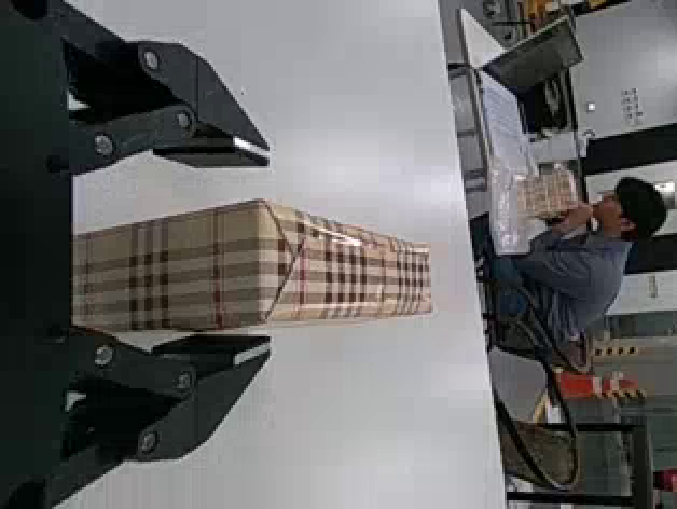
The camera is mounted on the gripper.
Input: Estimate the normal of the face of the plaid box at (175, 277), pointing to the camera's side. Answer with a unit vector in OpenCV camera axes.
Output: [-0.56, 0.01, -0.83]
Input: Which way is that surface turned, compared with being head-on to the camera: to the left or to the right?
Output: Left.
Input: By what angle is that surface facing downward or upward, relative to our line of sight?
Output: 4° down.
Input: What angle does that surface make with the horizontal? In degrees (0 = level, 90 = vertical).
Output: 88°.
